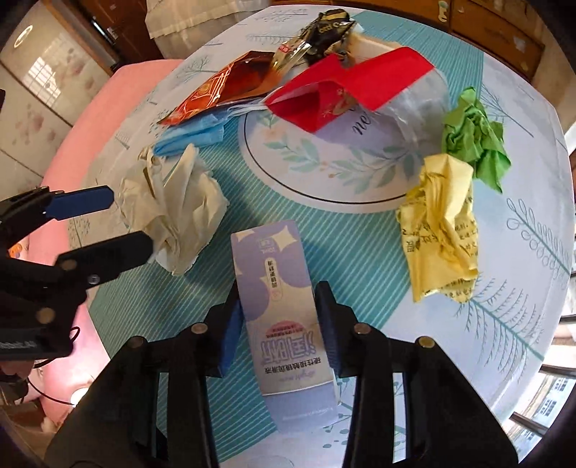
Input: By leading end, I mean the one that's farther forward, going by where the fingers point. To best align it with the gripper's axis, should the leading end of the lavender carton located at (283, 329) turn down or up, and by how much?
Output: turn it 51° down
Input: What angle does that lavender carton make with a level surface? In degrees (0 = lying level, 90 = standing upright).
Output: 2°
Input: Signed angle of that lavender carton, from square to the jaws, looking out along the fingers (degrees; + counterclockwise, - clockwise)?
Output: 13
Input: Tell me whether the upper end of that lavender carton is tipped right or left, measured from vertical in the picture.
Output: left
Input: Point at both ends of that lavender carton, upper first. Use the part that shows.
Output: (265, 224) and (305, 430)
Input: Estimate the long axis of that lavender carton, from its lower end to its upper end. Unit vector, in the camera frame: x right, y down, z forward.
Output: [-0.19, -0.91, 0.36]
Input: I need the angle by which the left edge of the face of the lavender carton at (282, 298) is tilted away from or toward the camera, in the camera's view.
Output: 7° away from the camera
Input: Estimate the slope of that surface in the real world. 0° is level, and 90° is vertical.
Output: 10°
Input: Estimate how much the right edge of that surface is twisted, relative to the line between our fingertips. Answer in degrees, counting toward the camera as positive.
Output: 8
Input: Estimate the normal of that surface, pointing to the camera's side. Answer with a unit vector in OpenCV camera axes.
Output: [-0.10, -0.39, -0.91]
